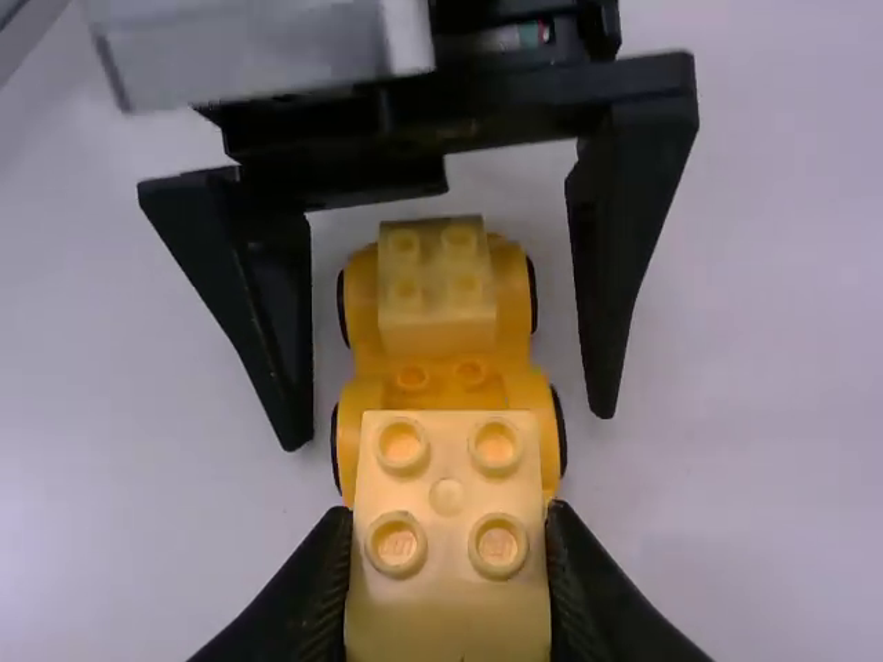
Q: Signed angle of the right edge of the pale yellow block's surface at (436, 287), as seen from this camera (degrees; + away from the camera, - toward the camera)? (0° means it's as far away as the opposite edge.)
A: -5
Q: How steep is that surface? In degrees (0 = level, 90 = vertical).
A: 6°.
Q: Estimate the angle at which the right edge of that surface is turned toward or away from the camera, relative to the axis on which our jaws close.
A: 3° toward.
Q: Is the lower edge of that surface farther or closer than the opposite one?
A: Closer.
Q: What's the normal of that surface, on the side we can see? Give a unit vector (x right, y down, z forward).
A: [-0.07, -0.46, -0.89]
